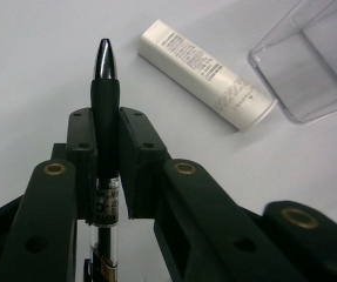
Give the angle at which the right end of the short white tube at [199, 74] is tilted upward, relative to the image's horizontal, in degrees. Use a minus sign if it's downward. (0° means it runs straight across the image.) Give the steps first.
Ends: right [260, 120]; left [143, 33]
Result: -37

